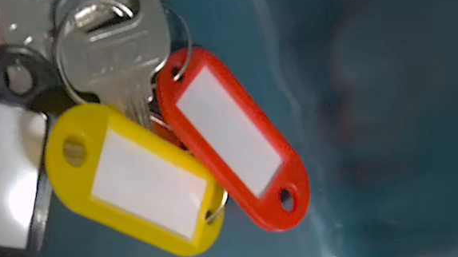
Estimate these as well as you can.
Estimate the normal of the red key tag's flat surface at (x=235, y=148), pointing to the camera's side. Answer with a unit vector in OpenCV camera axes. x=0.34, y=-0.07, z=-0.94
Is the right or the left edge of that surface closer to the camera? left
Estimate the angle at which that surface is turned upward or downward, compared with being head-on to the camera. up by 3 degrees
